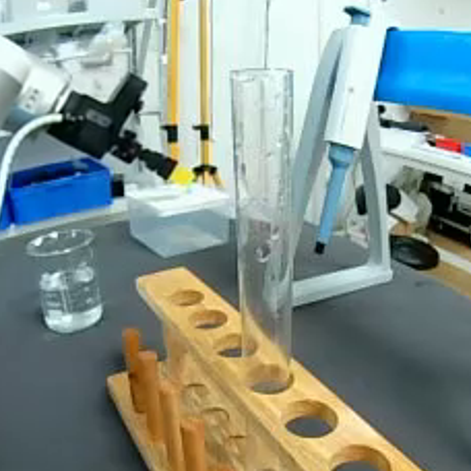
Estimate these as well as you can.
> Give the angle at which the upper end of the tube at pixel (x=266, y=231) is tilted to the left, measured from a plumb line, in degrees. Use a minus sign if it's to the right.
2
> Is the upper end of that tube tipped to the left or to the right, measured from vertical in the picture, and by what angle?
Left by 2°
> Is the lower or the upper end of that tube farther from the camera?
Lower
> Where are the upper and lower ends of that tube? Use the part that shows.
(x=261, y=70) and (x=270, y=393)
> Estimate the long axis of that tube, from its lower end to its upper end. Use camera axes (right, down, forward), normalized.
[-0.06, -0.94, -0.35]
